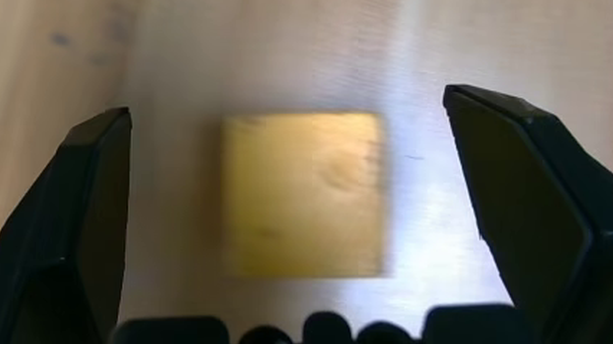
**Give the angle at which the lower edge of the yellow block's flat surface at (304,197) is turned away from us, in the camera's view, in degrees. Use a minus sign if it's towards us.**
6

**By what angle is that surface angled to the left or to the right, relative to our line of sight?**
2 degrees to the right.

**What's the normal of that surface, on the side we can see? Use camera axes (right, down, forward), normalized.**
(0.05, 0.05, -1.00)

